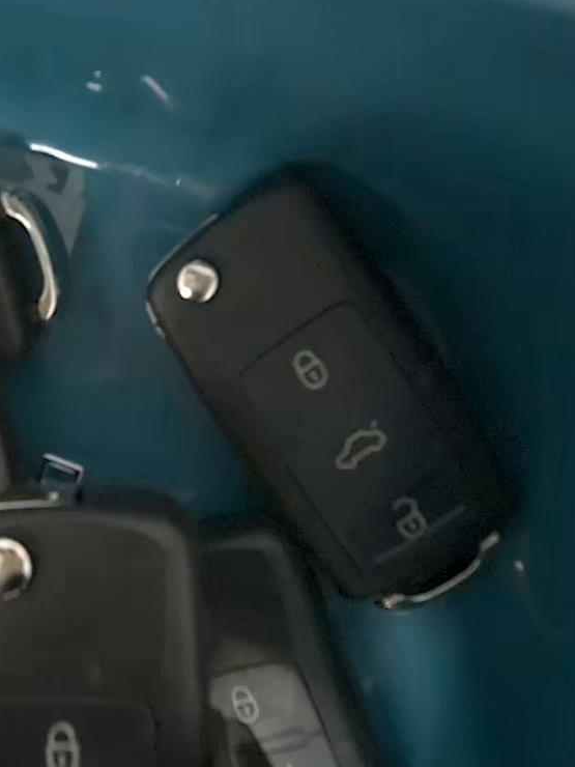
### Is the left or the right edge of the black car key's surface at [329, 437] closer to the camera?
Left.

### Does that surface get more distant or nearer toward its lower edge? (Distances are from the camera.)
More distant.

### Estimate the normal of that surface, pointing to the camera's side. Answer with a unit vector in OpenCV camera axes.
(0.17, 0.16, -0.97)

